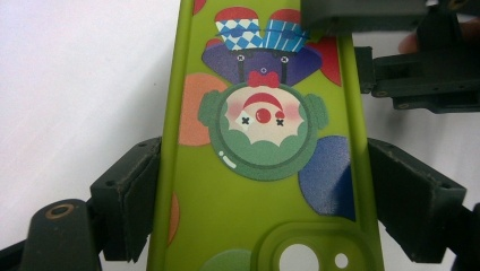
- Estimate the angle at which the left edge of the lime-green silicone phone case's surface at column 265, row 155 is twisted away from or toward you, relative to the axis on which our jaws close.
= 2 deg toward me
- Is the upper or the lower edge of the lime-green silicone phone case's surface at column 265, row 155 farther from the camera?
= the upper edge
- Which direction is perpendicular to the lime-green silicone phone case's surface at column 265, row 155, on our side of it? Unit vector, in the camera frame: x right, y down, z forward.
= (0.04, -0.28, -0.96)
